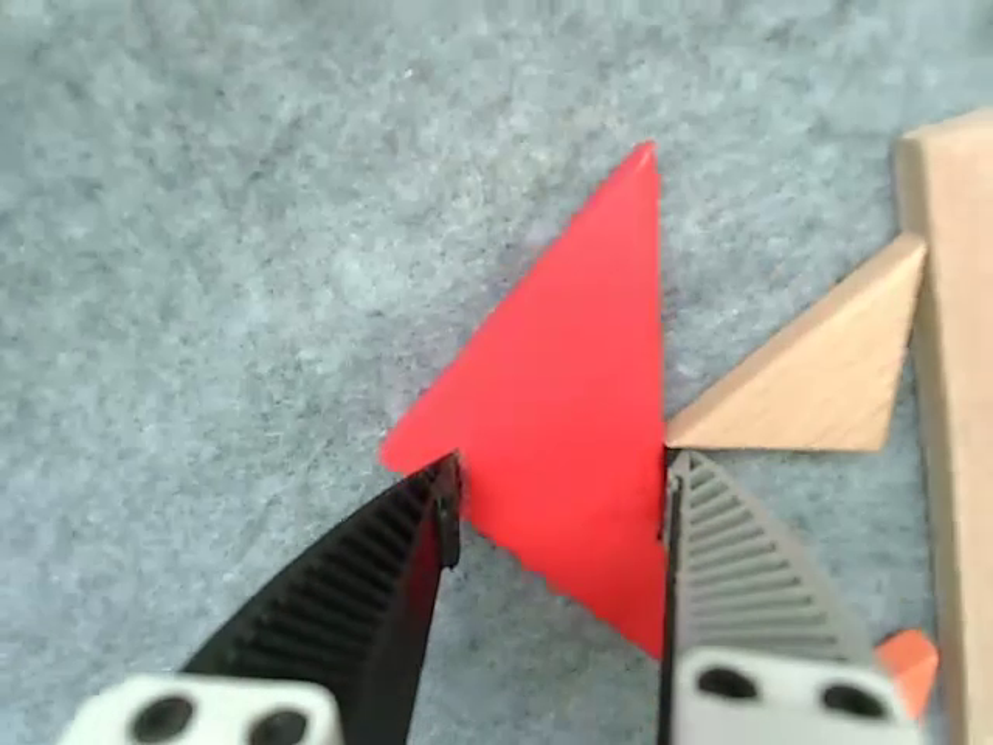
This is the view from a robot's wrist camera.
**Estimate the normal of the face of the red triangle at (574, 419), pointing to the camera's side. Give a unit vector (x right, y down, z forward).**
x=-0.09, y=0.38, z=-0.92

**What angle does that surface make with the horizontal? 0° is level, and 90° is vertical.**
4°

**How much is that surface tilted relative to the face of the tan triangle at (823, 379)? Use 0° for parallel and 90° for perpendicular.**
4°

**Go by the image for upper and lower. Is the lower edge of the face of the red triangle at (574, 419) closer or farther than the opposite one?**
farther

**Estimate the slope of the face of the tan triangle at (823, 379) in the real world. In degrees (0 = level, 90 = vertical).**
1°

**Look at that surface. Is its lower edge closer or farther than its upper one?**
farther

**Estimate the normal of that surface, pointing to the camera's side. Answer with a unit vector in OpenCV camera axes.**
x=-0.02, y=0.40, z=-0.92

